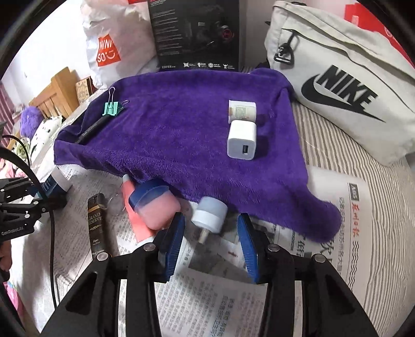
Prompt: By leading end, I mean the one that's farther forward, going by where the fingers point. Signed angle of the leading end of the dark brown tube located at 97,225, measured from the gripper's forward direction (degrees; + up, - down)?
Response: 37

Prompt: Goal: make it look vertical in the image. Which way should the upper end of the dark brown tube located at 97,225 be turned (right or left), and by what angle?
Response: Turn it right by 4 degrees

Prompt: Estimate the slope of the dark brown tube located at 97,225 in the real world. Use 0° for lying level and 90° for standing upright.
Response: 3 degrees

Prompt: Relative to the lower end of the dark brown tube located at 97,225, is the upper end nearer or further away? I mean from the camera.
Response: Further away

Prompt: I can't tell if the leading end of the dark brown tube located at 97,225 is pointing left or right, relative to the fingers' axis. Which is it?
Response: Left

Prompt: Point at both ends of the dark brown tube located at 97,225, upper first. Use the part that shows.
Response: 96,192 and 101,258

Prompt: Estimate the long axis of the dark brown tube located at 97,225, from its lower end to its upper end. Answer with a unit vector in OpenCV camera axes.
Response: x=-0.41, y=-0.69, z=0.60

